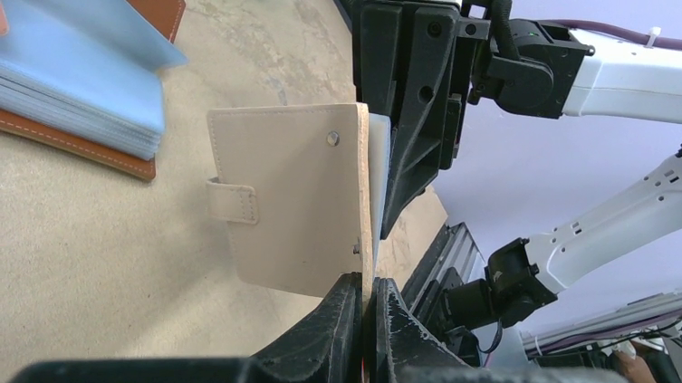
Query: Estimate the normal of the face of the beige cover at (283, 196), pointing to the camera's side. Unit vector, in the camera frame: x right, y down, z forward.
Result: x=-0.44, y=0.30, z=-0.85
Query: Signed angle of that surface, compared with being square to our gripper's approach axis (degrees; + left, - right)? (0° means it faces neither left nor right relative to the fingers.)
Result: 22
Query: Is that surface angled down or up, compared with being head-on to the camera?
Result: down
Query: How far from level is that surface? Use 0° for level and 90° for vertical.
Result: 87°
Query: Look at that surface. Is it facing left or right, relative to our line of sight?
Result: left
